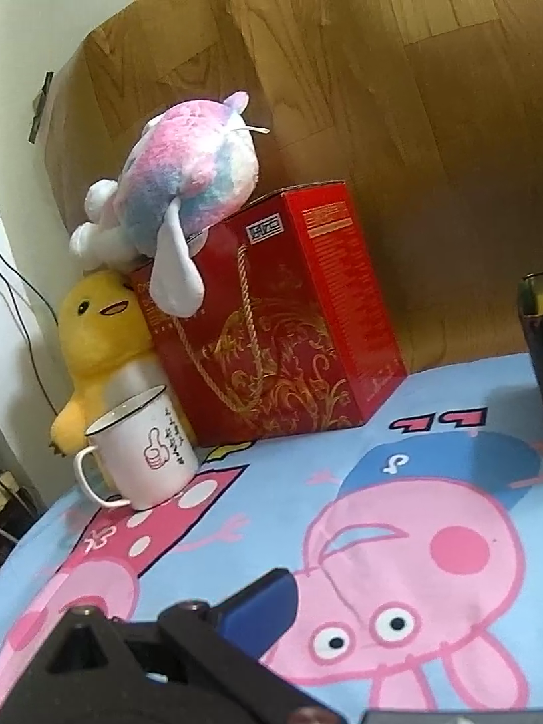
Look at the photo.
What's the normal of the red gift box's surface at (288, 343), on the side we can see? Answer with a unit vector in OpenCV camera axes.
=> x=-0.54, y=0.38, z=-0.75
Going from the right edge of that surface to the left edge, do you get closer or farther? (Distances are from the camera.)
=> Farther
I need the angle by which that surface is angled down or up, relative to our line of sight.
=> 24° down
